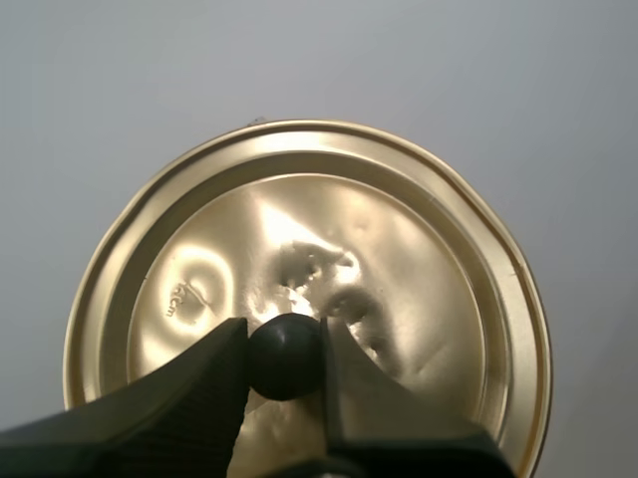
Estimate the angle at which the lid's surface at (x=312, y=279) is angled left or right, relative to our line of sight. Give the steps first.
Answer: Normal (right, down, forward): [-0.11, -0.06, -0.99]
Result: 7° left
